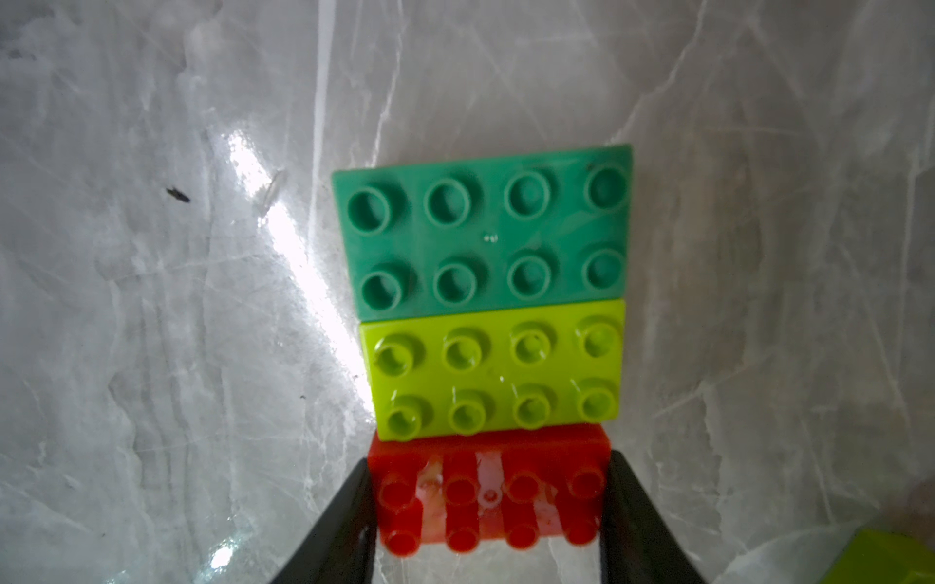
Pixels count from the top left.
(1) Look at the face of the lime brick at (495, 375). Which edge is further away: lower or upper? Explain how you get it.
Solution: Normal (right, down, forward): (0.03, 0.29, -0.96)
Result: lower
